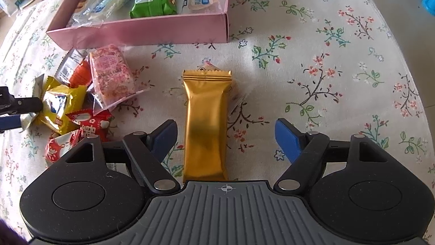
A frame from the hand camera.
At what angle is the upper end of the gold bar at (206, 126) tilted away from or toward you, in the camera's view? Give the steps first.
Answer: Ends: upper (208, 70); lower (205, 183)
Axis, lower to upper (right, down, forward): x=0.02, y=-1.00, z=0.00
Result: Toward me by 1°
